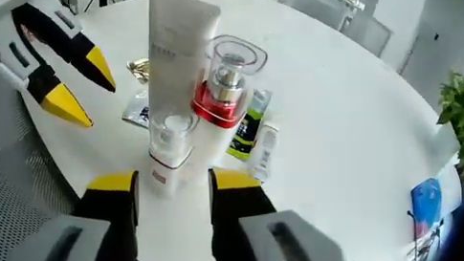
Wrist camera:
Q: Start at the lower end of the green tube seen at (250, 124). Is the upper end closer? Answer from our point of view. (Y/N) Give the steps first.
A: Ends: upper (263, 90); lower (235, 157)
Axis, lower to upper (right, down, forward): x=0.35, y=-0.67, z=0.65
Result: N
